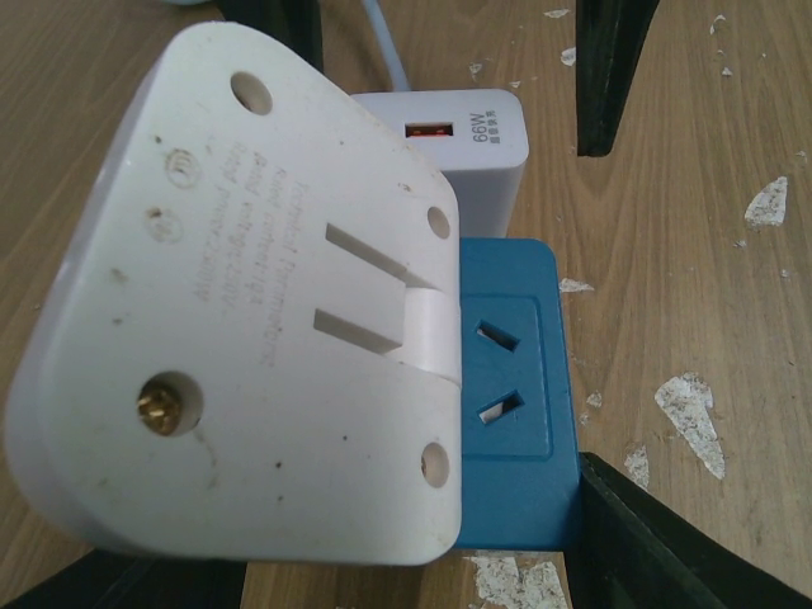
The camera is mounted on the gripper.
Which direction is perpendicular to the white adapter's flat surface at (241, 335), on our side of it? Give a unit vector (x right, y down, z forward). [0.73, -0.24, -0.64]
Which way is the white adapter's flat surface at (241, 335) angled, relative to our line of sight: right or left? right
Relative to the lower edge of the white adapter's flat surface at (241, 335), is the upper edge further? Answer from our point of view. yep
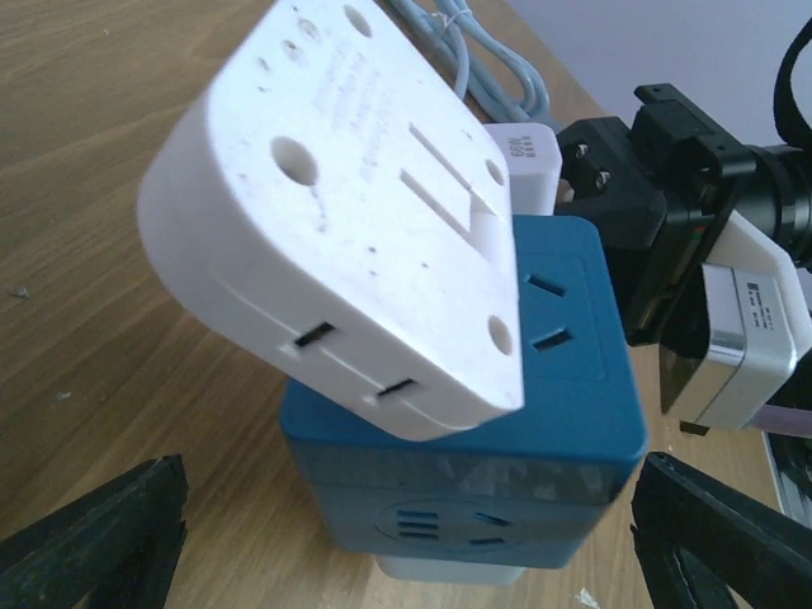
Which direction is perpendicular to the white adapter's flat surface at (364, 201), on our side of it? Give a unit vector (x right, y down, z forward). [0.72, -0.39, -0.58]
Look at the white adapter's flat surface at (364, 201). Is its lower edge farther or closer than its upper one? closer
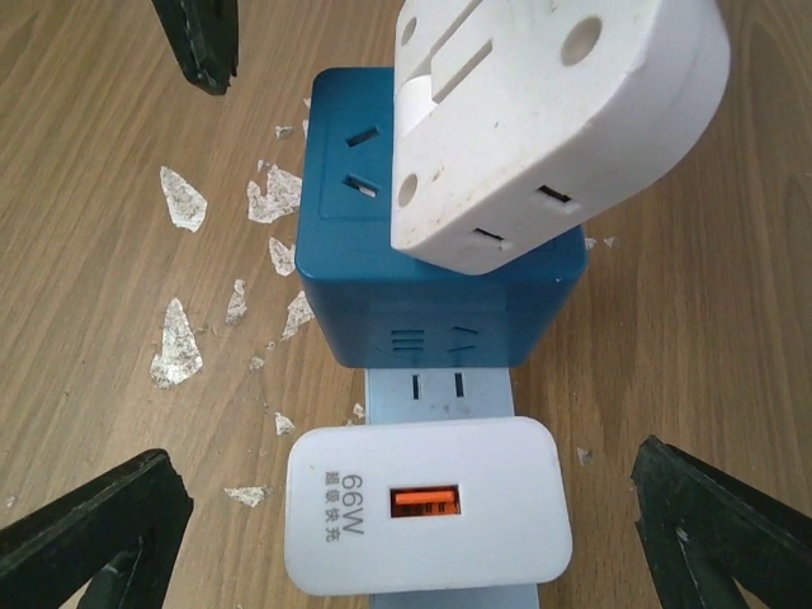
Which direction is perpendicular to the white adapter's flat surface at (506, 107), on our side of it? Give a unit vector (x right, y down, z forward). [-0.85, -0.20, -0.49]
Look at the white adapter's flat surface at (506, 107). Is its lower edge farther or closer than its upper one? closer
